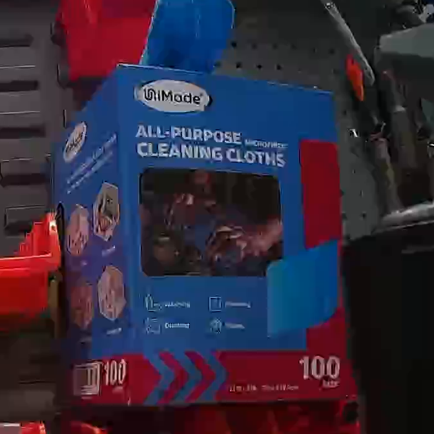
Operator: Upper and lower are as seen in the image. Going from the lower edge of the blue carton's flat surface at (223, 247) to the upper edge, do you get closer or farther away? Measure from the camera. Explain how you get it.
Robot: Normal (right, down, forward): (0.51, -0.24, -0.83)
Result: Farther away.
